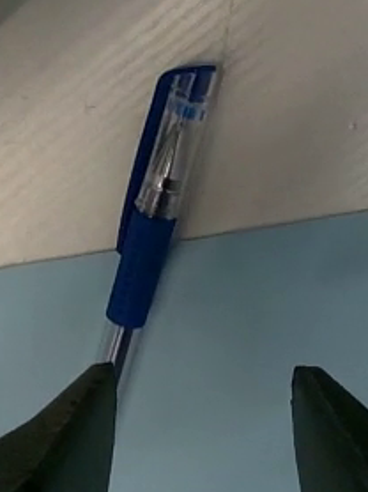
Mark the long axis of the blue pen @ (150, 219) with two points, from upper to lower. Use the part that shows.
(191, 59) and (111, 376)
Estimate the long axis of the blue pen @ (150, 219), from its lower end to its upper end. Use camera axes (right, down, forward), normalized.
(0.25, -0.93, -0.26)
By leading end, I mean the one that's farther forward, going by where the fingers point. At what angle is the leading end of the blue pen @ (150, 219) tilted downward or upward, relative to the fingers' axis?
60 degrees up
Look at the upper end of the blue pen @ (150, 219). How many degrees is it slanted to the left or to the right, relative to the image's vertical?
14 degrees right
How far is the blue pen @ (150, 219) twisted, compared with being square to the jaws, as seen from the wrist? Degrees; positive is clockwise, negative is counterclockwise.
18
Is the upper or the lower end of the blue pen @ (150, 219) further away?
lower
